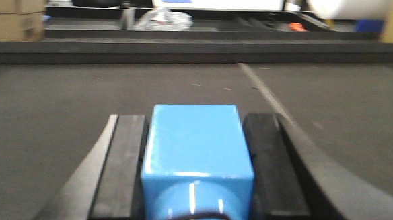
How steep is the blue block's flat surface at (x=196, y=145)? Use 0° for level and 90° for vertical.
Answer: 2°
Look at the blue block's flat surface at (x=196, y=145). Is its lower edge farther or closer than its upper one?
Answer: closer
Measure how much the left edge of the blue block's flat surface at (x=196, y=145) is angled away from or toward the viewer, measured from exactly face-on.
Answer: toward by 6°
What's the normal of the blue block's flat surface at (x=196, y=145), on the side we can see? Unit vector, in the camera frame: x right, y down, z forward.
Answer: [0.06, -0.84, -0.53]
